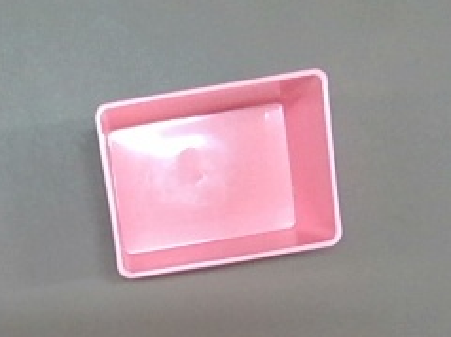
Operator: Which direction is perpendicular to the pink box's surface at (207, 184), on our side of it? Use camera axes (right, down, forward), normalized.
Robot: [0.20, -0.04, -0.98]
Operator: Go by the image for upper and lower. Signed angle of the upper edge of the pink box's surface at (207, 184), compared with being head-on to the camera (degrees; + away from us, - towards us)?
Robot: 1
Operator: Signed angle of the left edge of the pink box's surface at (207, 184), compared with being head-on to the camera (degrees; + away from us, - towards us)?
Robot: -10
